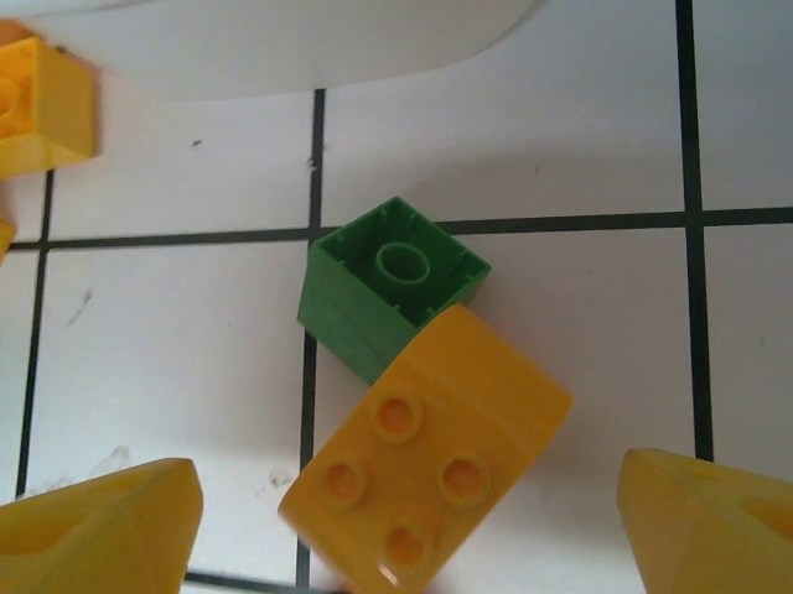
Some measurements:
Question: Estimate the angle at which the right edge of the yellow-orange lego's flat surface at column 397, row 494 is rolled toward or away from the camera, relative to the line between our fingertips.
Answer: Toward the camera by 10°

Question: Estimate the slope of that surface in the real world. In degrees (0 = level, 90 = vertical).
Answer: 4°

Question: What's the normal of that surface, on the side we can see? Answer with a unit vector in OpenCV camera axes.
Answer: (-0.19, -0.16, -0.97)

